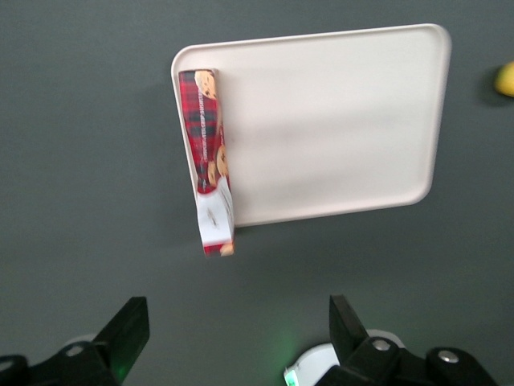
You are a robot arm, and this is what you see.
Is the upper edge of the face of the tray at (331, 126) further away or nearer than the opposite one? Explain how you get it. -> Normal (right, down, forward): [0.09, 0.38, -0.92]
Result: Nearer
